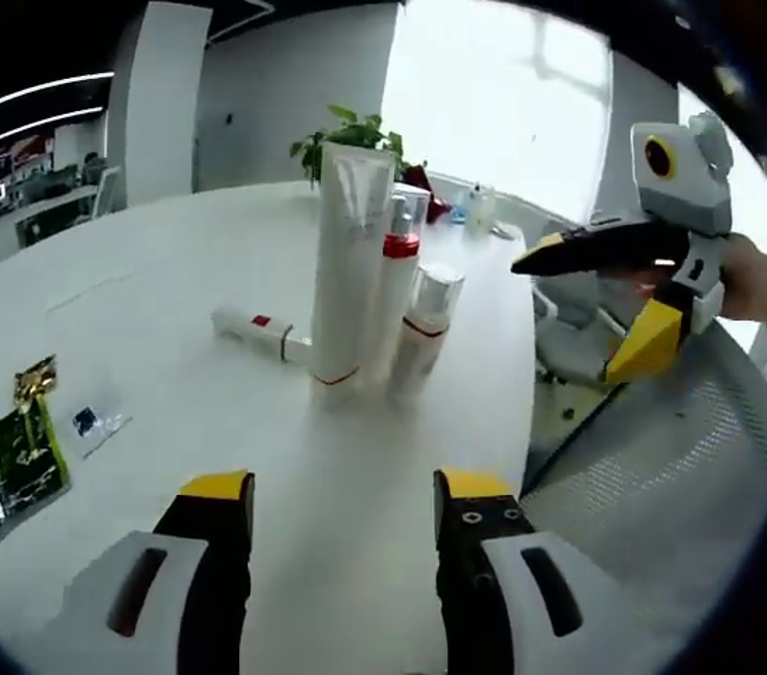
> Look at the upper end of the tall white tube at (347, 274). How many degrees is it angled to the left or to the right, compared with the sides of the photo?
Right by 6 deg
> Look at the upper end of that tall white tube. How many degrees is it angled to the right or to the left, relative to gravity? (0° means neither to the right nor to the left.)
Left by 2 deg
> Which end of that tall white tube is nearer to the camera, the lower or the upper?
Upper
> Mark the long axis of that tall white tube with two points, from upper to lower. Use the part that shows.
(362, 146) and (333, 404)
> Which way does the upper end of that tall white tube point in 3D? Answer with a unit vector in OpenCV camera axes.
x=0.17, y=-0.82, z=-0.55
